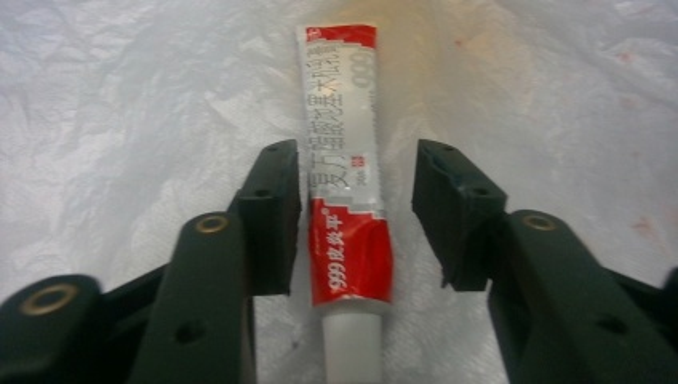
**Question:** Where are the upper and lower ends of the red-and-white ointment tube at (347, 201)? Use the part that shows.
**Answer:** (333, 24) and (360, 382)

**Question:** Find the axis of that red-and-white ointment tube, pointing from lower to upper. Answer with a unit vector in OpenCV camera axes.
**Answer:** (-0.06, -0.87, 0.49)

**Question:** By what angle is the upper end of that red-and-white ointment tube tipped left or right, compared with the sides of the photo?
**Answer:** Left by 4 deg.

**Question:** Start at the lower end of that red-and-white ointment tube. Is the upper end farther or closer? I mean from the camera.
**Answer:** Farther.

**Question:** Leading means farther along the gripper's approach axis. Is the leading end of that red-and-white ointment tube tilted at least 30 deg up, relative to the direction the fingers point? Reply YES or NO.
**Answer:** YES

